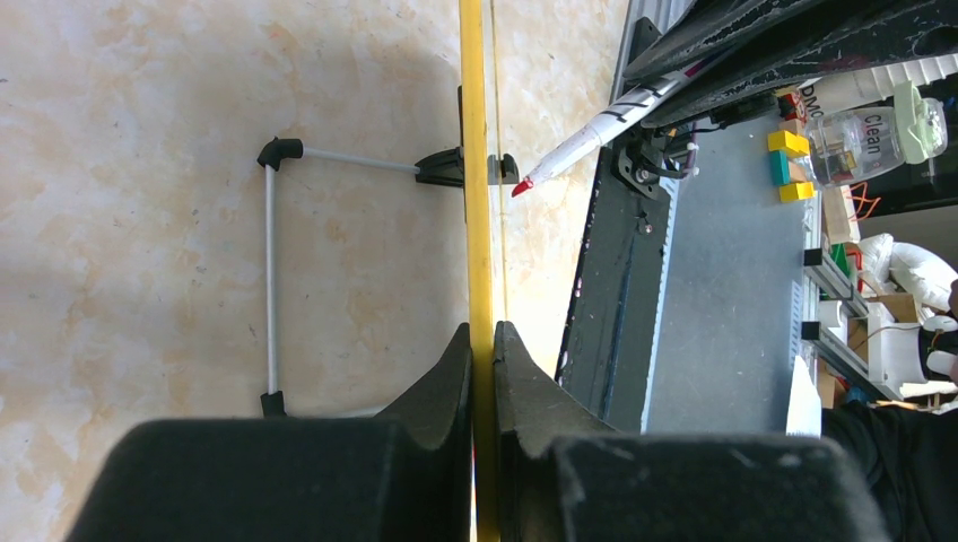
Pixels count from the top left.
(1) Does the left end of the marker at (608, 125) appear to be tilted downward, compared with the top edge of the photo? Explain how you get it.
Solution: Ends: left (510, 193); right (722, 46)
Result: yes
